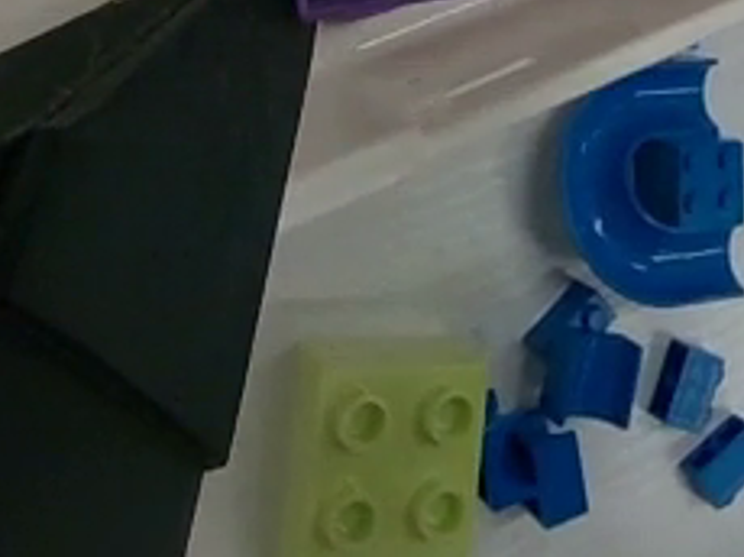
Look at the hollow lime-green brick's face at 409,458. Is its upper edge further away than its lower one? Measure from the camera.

Nope.

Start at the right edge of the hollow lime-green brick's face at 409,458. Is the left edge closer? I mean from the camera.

Yep.

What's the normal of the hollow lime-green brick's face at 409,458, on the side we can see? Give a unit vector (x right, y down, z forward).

x=0.29, y=0.20, z=-0.94

